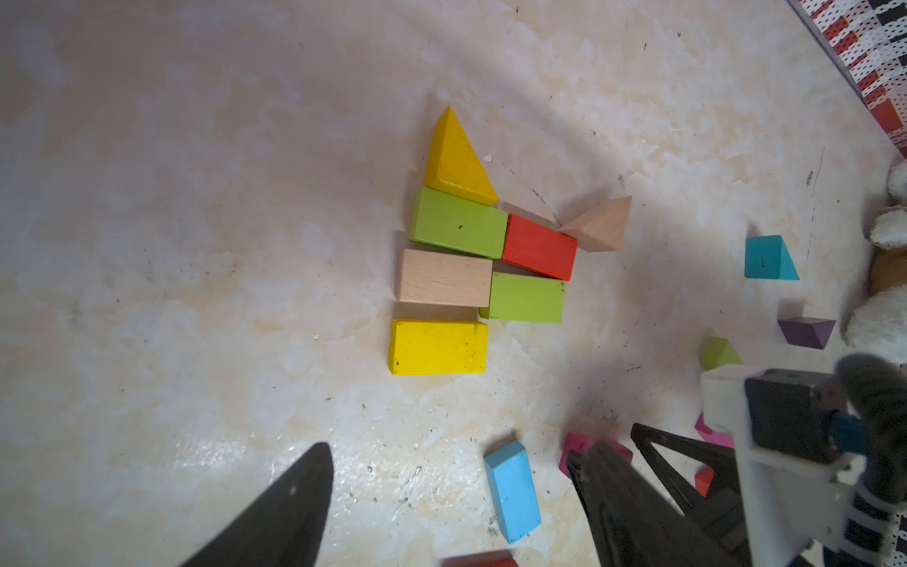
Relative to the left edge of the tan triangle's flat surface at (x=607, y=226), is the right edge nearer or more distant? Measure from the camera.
More distant
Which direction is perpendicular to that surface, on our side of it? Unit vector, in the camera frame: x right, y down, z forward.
(0.34, 0.02, -0.94)
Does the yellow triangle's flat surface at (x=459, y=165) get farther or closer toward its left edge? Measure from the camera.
Closer
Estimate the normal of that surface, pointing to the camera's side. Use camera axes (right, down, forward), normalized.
(0.34, 0.03, -0.94)
